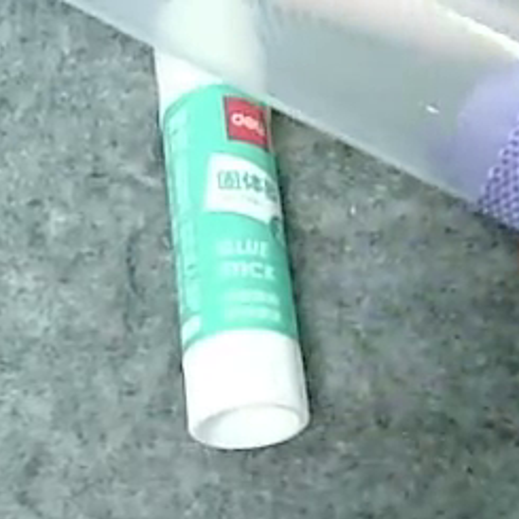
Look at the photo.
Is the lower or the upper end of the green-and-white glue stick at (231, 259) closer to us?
the lower end
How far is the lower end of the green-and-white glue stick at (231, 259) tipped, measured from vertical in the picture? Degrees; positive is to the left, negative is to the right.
-7
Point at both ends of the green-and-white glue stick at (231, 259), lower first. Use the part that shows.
(255, 447) and (204, 49)
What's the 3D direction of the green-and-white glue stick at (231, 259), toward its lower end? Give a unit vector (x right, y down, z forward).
x=0.12, y=0.86, z=-0.50
